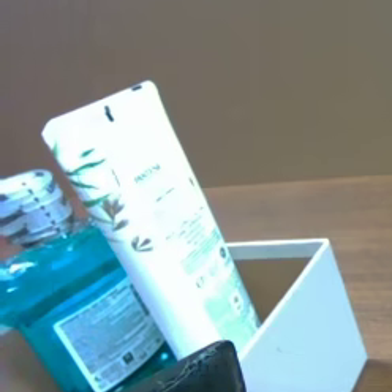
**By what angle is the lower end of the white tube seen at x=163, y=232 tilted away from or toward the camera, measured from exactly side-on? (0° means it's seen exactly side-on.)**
14° away.

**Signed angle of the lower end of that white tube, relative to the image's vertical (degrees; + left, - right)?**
-28

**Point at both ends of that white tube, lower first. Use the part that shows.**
x=230, y=356 and x=92, y=97

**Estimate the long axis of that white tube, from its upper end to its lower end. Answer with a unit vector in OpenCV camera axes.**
x=0.39, y=0.90, z=0.20

